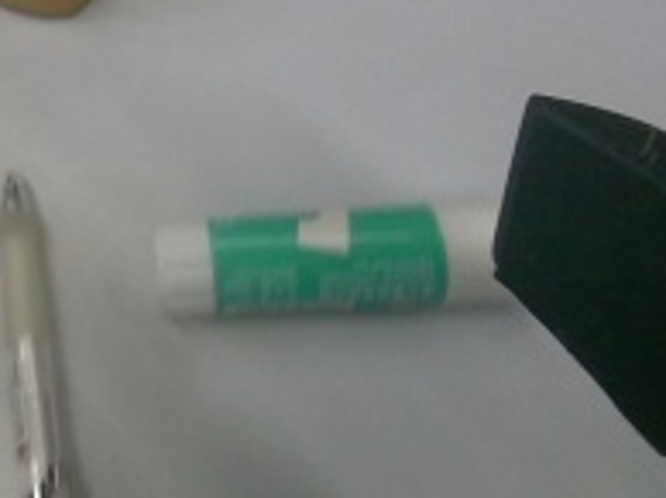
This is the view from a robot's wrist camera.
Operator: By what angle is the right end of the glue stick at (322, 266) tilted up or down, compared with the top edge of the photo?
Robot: 5° up
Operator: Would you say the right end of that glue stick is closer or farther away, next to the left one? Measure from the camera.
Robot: farther away
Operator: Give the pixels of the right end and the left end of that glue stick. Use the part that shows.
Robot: (508, 251) and (157, 279)
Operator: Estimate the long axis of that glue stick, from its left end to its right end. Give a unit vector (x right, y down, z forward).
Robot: [0.97, -0.11, 0.21]
